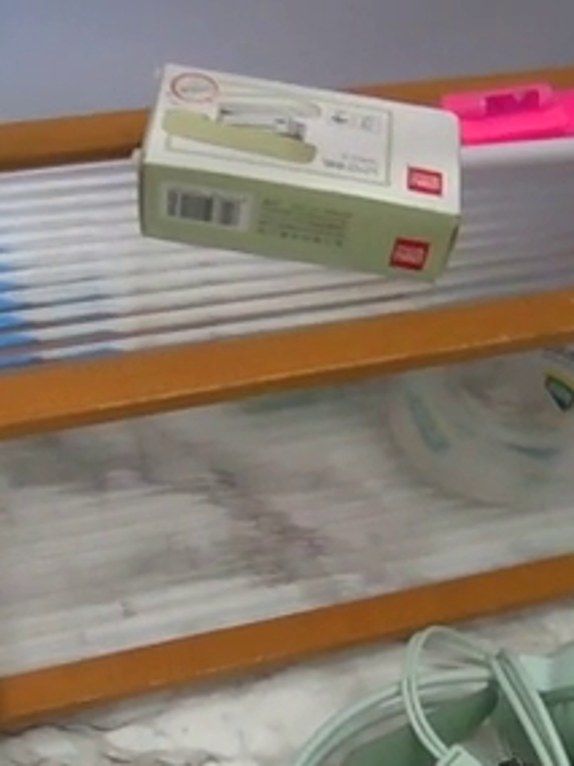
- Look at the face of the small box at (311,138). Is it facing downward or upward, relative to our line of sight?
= up
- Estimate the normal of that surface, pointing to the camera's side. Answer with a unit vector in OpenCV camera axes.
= (0.15, -0.63, -0.76)
